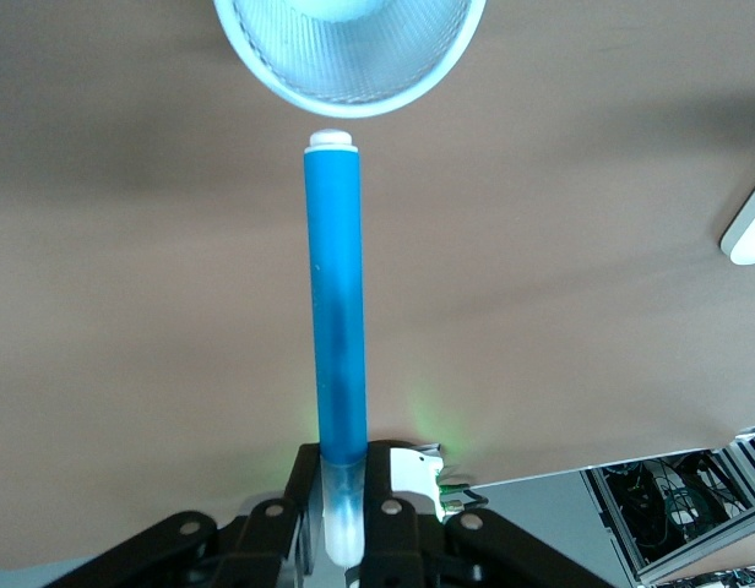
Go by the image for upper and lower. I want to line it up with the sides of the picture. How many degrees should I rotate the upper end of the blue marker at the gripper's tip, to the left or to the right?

turn it 2° to the right

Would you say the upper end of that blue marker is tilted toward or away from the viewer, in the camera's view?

toward the viewer

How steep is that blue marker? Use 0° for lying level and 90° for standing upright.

32°

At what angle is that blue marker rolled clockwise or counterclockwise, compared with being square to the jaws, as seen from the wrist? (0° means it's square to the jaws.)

0°

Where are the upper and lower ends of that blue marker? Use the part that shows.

(329, 130) and (343, 465)

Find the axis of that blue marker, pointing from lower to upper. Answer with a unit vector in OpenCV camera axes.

[-0.02, -0.96, -0.27]

